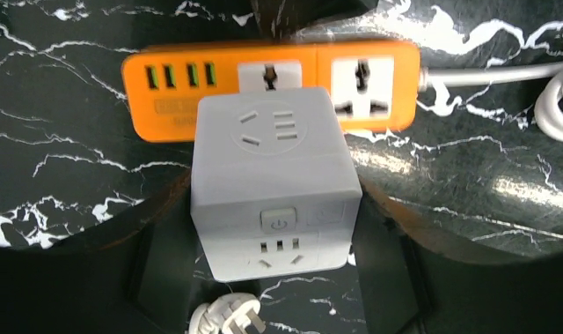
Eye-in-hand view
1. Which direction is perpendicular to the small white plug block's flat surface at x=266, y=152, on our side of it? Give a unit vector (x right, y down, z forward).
(-0.02, -0.64, -0.77)
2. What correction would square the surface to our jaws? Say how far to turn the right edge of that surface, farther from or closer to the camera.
Turn it 2° farther from the camera.
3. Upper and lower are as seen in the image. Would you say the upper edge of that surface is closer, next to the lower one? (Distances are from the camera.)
No.
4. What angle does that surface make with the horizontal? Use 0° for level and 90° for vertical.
66°.
